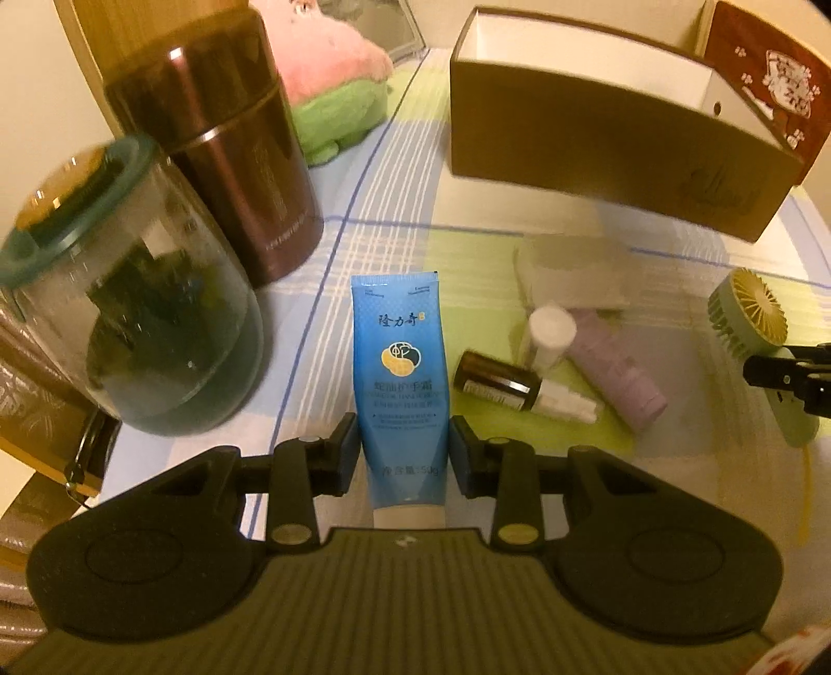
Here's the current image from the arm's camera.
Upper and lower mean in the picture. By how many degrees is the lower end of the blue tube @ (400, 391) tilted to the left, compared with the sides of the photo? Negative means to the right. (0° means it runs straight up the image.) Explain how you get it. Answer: Ends: lower (406, 507); upper (394, 273)
Result: -3
